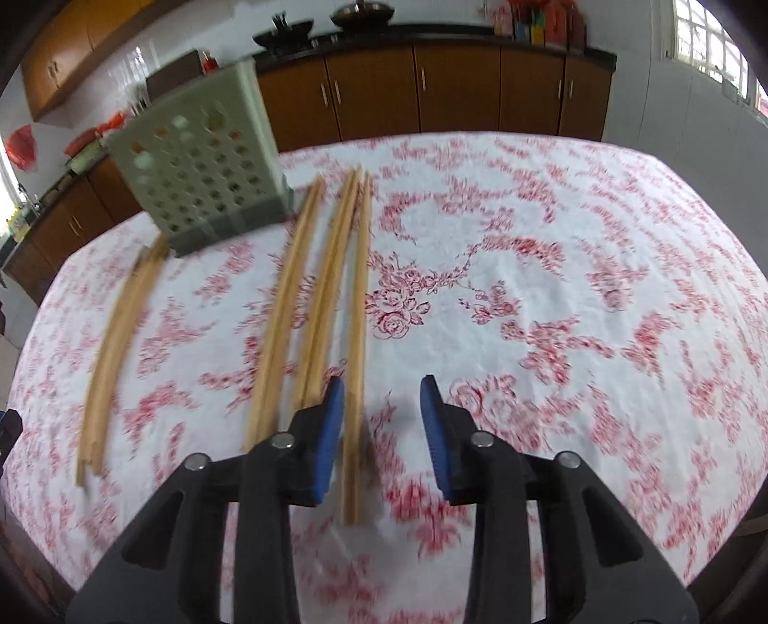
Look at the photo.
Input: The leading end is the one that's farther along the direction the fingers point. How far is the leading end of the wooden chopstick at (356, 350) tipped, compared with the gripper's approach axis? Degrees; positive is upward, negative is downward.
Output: 39
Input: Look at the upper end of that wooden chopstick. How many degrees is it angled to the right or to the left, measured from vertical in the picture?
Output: 3° right
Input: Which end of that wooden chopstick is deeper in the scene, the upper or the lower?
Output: upper
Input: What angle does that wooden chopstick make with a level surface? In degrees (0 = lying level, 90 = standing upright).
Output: 0°
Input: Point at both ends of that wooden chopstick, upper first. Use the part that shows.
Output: (368, 174) and (350, 525)
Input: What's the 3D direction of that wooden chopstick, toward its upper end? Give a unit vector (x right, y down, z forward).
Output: (0.00, -0.80, 0.60)
